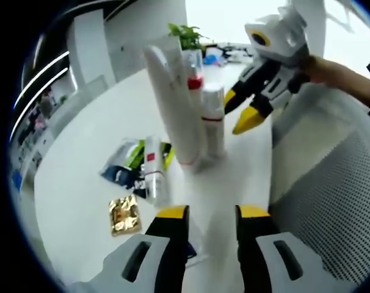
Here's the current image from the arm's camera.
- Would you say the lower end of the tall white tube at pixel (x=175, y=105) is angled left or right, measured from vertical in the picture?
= right
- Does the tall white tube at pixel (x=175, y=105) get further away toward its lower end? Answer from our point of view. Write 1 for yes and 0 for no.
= 1
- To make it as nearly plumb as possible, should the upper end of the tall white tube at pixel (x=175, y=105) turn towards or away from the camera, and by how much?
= turn it 1 degree towards the camera
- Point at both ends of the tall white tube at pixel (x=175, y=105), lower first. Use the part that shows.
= (x=195, y=172) and (x=160, y=39)
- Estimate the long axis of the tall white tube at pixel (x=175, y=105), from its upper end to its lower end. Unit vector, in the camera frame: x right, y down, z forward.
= (0.23, 0.68, 0.69)
